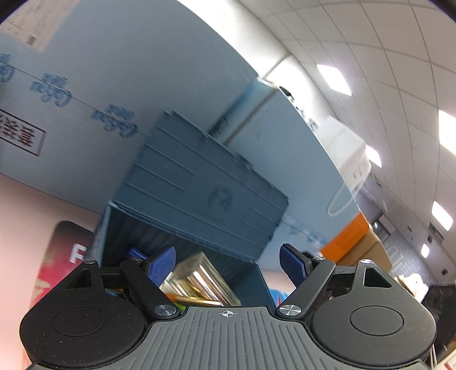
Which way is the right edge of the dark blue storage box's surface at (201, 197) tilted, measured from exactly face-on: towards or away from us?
Away.
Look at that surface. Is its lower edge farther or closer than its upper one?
Farther.
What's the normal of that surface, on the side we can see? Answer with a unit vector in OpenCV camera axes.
x=0.52, y=0.21, z=-0.83
